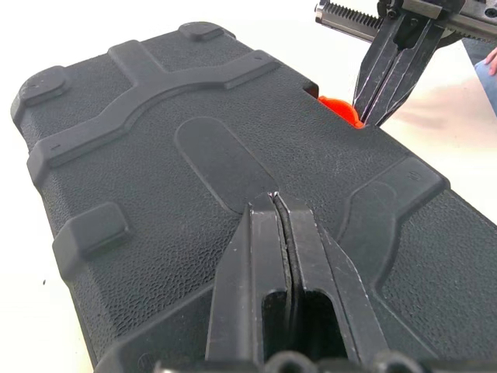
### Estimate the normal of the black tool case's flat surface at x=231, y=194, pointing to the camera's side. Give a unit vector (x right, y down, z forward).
(-0.01, -0.61, -0.79)

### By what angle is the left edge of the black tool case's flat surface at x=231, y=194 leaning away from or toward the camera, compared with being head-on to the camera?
away from the camera by 4 deg

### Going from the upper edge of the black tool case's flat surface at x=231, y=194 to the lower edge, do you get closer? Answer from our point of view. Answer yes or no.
yes

